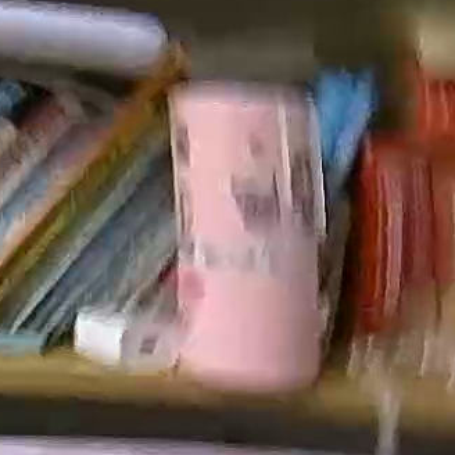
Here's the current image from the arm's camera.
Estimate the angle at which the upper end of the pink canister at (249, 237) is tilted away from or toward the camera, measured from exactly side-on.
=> Toward the camera by 3 deg.
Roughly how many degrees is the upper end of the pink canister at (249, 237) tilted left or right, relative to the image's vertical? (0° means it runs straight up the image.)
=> Left by 3 deg.
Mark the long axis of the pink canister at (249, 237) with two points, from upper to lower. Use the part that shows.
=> (236, 83) and (253, 391)
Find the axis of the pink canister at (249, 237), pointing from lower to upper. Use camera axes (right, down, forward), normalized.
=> [-0.01, -1.00, -0.05]
